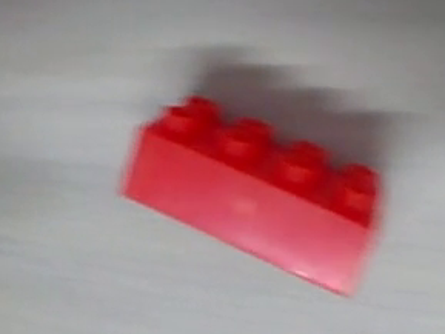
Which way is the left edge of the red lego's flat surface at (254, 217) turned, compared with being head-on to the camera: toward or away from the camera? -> away
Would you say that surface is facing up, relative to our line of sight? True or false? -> false
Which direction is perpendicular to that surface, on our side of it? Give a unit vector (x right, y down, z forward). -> [-0.29, 0.24, -0.93]
